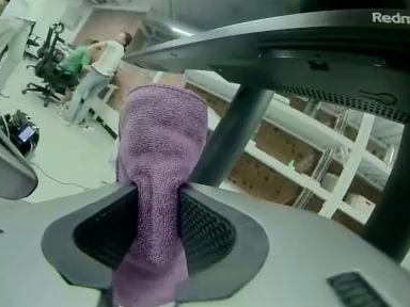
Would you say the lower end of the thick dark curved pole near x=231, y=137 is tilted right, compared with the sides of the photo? No
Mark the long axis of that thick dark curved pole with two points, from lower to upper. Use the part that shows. x=200, y=188 and x=258, y=84
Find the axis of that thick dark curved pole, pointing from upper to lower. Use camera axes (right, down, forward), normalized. (-0.51, 0.85, 0.13)
